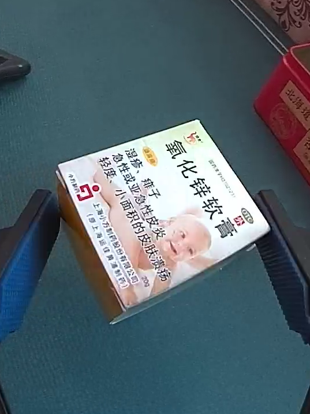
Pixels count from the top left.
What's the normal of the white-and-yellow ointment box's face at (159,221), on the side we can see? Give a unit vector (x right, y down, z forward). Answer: [0.21, -0.33, -0.92]
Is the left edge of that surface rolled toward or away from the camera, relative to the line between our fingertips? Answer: Toward the camera.
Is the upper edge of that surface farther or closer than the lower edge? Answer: Farther.
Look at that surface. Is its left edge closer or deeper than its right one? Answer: Closer.
